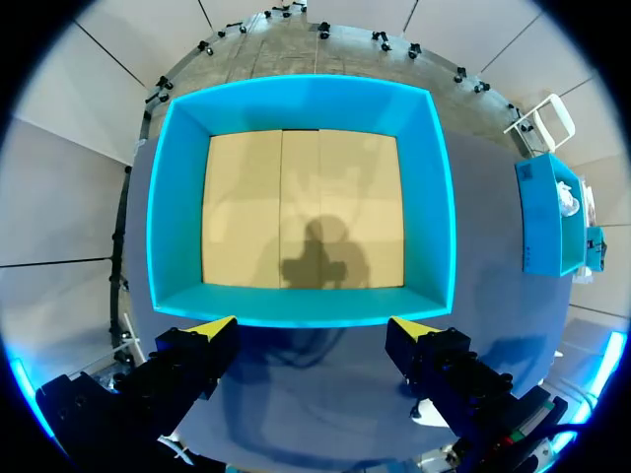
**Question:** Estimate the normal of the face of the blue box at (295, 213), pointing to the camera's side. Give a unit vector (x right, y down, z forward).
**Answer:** [0.02, -0.03, -1.00]

